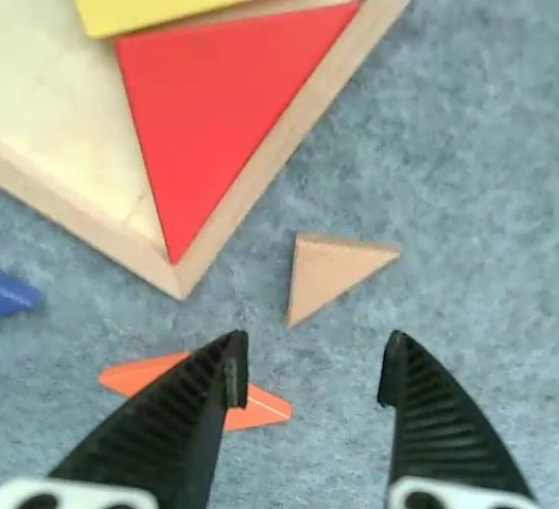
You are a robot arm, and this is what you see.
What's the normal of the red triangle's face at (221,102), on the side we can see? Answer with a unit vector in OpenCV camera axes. x=-0.02, y=0.40, z=-0.92
